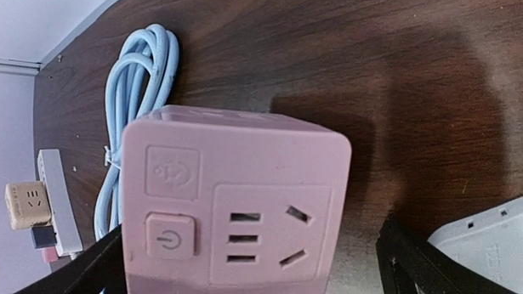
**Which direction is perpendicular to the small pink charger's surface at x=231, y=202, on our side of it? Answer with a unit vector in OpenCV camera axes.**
[0.20, 0.17, -0.97]

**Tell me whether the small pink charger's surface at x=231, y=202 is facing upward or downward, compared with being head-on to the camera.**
downward

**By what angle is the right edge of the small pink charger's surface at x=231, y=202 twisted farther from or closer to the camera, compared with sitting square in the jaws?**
11 deg farther from the camera

